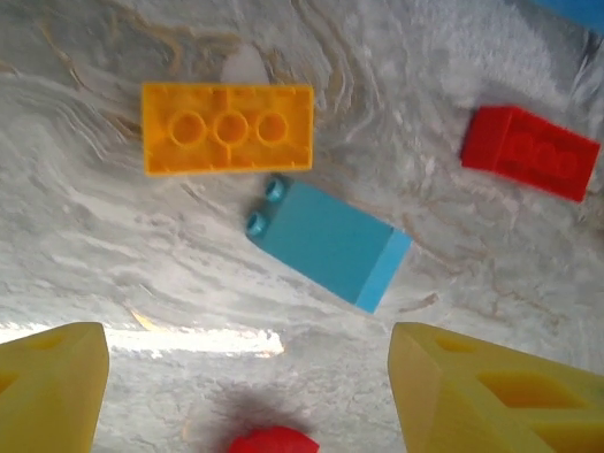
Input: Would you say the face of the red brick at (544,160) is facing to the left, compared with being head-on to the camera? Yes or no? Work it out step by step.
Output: Normal (right, down, forward): [0.41, 0.21, -0.89]
Result: no
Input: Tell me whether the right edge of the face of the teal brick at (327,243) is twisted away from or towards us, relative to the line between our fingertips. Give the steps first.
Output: Normal (right, down, forward): [-0.31, -0.13, -0.94]
Line between the fingertips: [0.99, -0.01, 0.12]
Result: towards us
